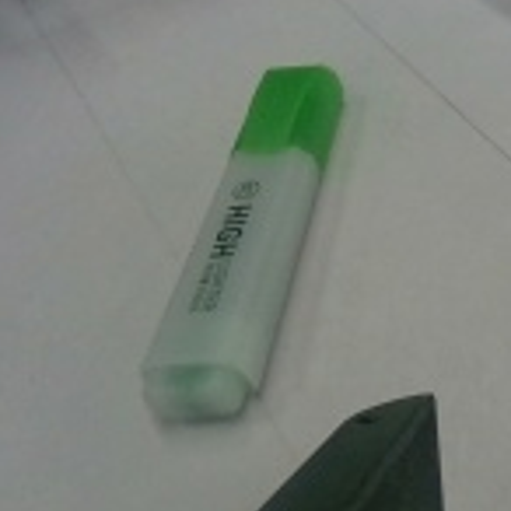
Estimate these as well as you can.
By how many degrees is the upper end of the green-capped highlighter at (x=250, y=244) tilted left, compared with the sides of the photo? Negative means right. -20
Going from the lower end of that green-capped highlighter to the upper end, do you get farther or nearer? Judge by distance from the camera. Farther
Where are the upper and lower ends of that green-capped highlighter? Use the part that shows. (x=316, y=62) and (x=185, y=424)
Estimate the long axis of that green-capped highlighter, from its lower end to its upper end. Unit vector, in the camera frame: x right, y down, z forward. x=0.26, y=-0.74, z=0.62
